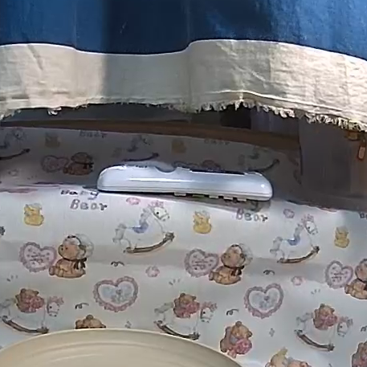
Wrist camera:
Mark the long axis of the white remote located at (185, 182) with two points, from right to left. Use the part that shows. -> (272, 191) and (97, 176)
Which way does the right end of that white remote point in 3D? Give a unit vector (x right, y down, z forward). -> (1.00, 0.08, 0.02)
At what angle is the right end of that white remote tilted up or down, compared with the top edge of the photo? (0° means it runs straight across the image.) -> Down by 5 deg.
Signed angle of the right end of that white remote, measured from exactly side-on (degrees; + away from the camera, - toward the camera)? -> 1
